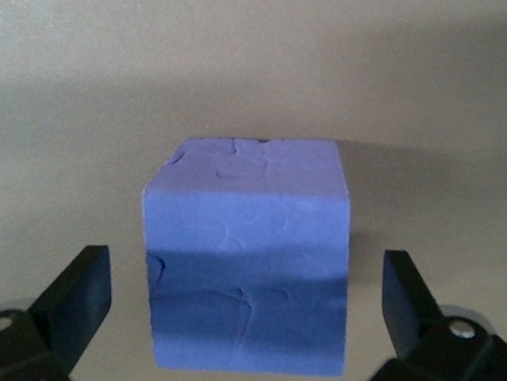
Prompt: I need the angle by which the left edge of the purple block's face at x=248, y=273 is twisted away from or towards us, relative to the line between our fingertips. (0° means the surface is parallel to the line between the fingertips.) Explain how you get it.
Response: Normal (right, down, forward): [-0.08, 0.36, -0.93]
Line between the fingertips: [1.00, -0.01, -0.06]
Result: away from us by 2°

